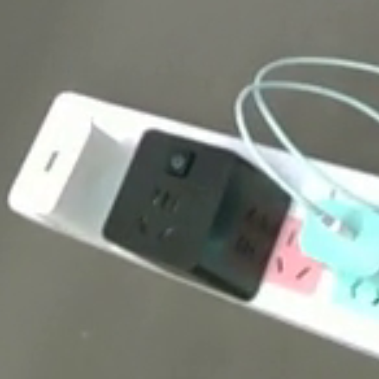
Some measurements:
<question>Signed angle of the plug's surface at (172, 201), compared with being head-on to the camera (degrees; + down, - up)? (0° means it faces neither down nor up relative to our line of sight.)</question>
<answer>-20</answer>
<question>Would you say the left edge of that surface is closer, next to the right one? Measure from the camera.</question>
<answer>no</answer>
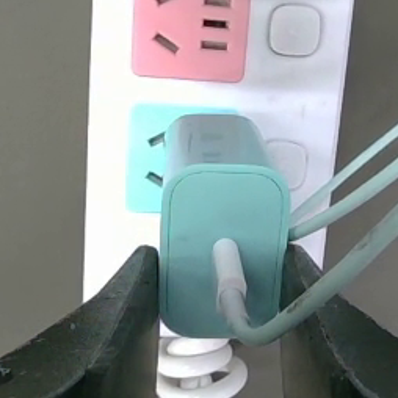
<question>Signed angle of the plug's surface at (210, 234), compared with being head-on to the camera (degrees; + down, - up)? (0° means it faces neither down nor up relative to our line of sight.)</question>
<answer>22</answer>
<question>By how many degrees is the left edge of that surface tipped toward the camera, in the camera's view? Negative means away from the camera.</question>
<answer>0</answer>
